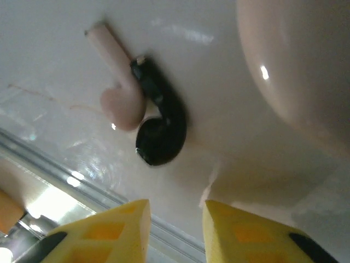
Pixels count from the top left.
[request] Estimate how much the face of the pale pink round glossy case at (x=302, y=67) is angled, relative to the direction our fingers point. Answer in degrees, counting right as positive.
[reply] -28
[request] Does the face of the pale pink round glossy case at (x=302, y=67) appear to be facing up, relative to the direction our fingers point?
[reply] Nope.
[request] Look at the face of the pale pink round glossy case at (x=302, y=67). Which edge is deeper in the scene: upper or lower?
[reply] Lower.
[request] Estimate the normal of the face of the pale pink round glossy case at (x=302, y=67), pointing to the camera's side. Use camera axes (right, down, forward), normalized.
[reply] x=-0.45, y=0.64, z=-0.63
